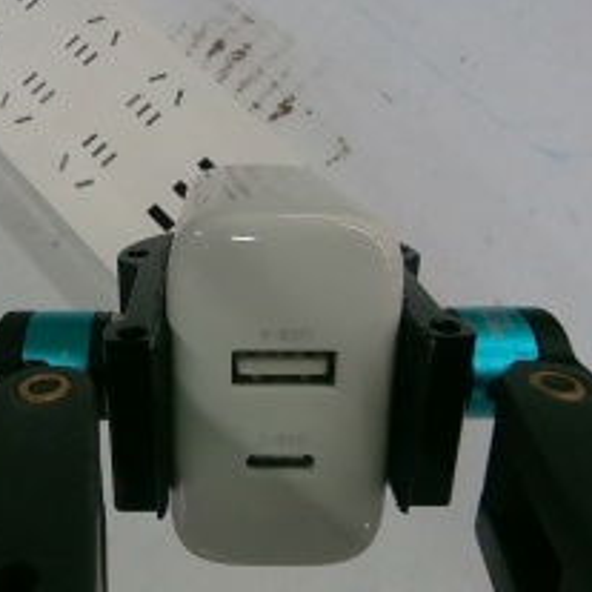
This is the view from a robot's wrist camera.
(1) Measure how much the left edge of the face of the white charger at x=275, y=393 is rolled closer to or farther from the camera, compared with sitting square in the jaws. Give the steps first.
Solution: Normal (right, down, forward): [0.13, 0.32, -0.94]
Line between the fingertips: [0.99, 0.00, 0.16]
Result: Farther from the camera by 1 deg
